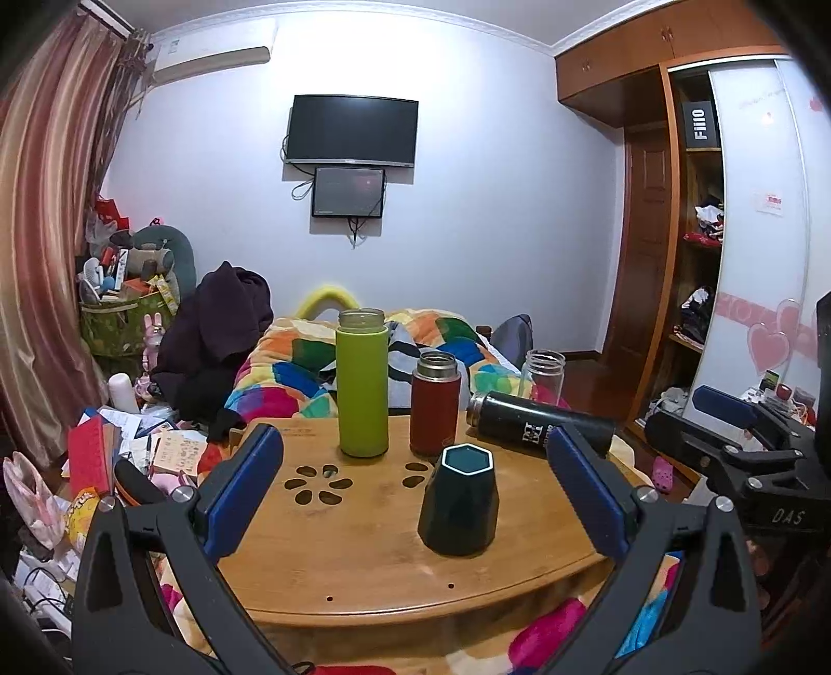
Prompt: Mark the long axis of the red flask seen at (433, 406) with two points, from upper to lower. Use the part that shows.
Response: (440, 350) and (426, 461)

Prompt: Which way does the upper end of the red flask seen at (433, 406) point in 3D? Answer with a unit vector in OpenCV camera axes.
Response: (0.09, -0.98, -0.20)

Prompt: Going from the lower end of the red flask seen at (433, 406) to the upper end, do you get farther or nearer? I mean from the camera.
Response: nearer

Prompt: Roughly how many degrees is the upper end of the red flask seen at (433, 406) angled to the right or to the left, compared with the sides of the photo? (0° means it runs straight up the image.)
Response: to the right by 7°

